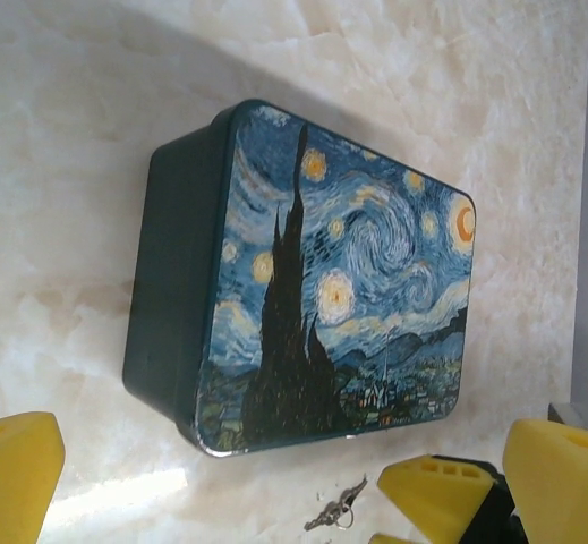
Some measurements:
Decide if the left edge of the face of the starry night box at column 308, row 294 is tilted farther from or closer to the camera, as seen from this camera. Closer.
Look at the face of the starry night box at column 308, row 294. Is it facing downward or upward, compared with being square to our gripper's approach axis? Up.
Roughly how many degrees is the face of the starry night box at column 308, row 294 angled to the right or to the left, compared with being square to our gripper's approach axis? 42 degrees right.
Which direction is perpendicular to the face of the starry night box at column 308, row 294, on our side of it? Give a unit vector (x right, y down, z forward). x=0.65, y=0.04, z=-0.76
